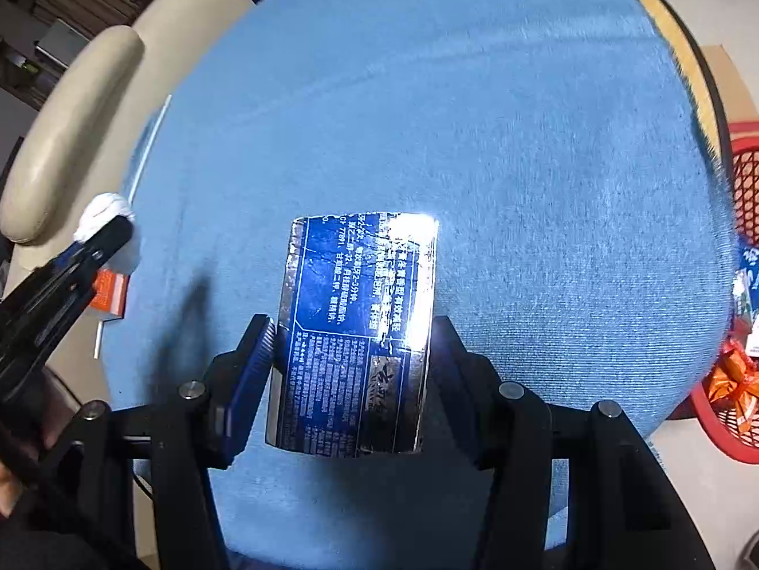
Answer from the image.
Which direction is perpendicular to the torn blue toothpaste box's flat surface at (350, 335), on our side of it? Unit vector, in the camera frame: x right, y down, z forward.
x=-0.10, y=-0.18, z=-0.98
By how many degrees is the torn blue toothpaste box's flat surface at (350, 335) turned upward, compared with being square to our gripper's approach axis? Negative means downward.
35
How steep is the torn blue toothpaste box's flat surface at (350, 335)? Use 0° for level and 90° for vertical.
23 degrees.
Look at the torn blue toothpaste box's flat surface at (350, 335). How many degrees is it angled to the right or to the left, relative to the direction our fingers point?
13 degrees left.
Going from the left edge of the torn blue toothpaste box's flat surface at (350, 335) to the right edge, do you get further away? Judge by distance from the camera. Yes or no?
No.
